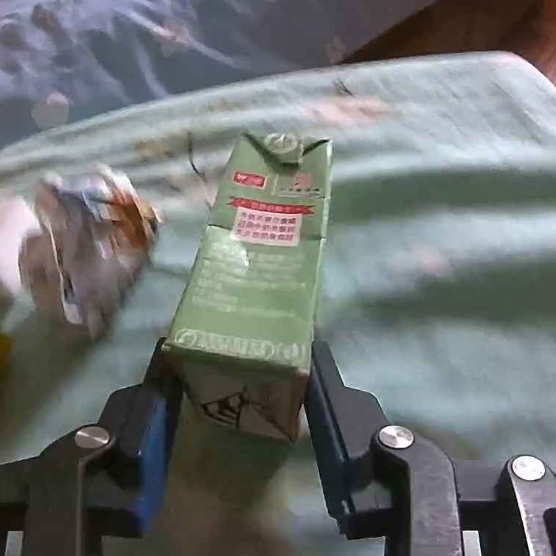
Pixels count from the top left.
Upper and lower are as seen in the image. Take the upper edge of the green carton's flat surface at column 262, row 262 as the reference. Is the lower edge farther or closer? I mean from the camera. closer
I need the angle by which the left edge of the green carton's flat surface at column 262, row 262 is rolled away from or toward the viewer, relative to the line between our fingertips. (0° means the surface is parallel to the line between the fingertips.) 7° away
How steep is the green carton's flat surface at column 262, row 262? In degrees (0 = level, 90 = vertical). 10°
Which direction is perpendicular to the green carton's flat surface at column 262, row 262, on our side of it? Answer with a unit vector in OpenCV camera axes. [-0.05, -0.60, -0.80]
